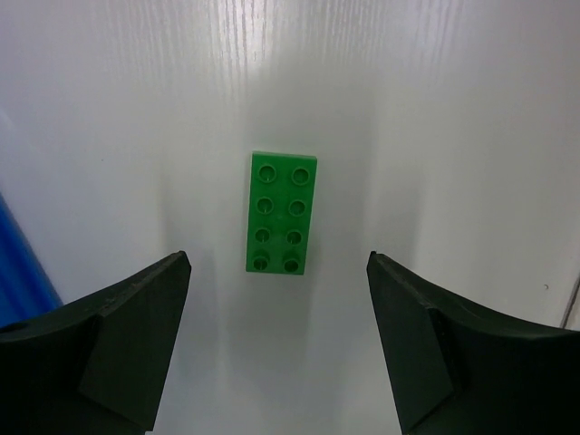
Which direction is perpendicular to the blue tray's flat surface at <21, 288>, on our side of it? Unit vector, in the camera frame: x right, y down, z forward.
[-0.11, 0.35, -0.93]

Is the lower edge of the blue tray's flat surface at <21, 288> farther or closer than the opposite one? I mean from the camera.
farther

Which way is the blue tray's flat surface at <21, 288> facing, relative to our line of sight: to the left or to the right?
left

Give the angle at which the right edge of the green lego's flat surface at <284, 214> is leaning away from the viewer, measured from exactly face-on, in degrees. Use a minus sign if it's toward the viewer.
1

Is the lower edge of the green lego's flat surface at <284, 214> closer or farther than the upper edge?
farther

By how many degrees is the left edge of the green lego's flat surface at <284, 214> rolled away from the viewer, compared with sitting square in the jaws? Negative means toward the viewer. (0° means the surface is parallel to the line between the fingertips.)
-2

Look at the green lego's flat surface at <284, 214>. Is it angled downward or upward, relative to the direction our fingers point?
up

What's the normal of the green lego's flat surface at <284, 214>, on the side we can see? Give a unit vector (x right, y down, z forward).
[0.03, 0.34, -0.94]

